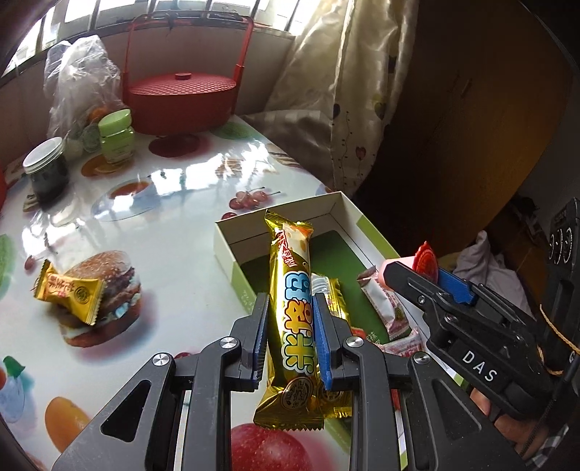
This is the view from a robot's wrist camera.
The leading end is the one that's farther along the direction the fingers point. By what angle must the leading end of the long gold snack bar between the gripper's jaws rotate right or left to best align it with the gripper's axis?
turn it 1 degree left
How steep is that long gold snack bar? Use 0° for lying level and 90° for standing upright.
0 degrees
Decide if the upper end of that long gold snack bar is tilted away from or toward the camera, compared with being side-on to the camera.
away
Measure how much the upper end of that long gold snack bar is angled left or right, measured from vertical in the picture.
0 degrees
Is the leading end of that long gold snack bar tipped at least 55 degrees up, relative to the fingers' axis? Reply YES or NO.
NO
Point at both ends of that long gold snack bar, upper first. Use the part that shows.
column 290, row 211 and column 288, row 430
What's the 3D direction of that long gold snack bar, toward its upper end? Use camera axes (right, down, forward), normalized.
x=0.01, y=-0.75, z=0.66
